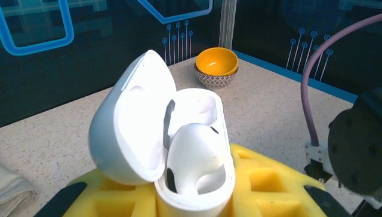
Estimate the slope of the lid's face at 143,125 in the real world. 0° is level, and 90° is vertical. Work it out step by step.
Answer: Normal (right, down, forward): [0.88, -0.40, -0.27]
Up: [0.02, -0.80, -0.60]
Result: 60°.
